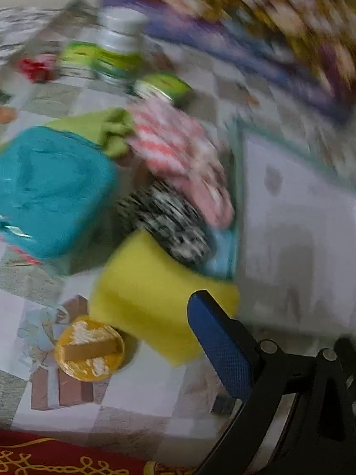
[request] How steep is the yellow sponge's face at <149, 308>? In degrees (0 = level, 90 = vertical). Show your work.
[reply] Normal (right, down, forward): x=0.07, y=0.04, z=-1.00
Up: x=0.34, y=-0.32, z=-0.89
Result: 26°
